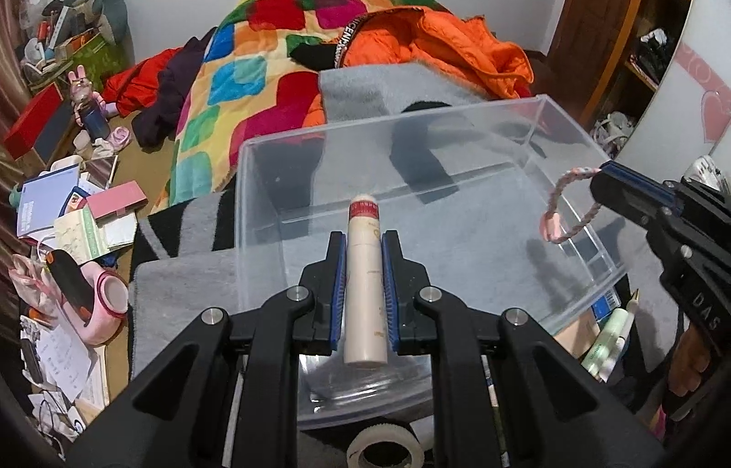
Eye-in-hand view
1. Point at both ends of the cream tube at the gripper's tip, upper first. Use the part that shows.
(362, 194) and (367, 367)
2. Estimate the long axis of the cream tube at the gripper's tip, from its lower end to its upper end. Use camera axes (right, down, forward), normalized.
(-0.03, -0.76, 0.65)
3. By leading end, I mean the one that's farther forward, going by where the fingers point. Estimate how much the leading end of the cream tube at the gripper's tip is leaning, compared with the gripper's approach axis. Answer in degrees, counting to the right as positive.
-1
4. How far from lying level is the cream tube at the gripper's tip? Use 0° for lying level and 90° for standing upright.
11°.
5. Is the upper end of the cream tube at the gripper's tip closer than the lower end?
No.
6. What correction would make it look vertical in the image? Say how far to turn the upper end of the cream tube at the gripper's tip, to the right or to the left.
Turn it 2° to the right.
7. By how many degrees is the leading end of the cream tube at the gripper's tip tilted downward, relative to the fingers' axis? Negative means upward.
-21
